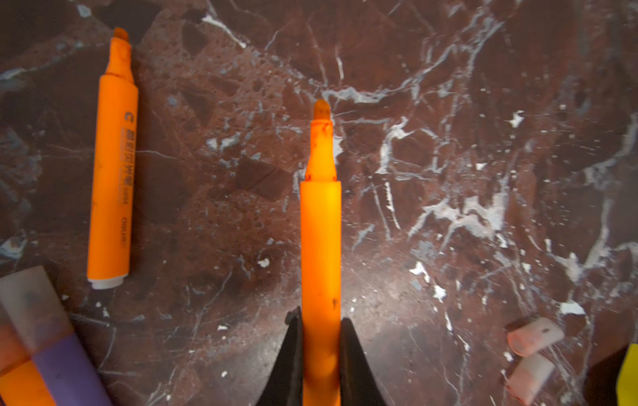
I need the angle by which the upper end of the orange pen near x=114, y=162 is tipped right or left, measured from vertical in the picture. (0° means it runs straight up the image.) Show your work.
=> Ends: upper x=123, y=29; lower x=105, y=288
Result: 4° right
